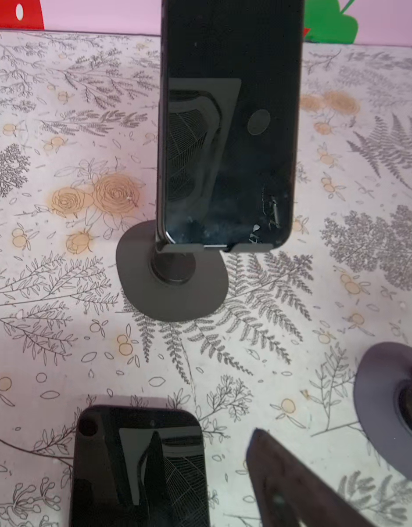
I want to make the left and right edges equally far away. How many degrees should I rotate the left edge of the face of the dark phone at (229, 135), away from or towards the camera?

turn it 25 degrees away from the camera

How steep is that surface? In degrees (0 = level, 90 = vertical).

31 degrees

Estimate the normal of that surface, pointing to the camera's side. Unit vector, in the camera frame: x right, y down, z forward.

(0.37, 0.04, -0.93)

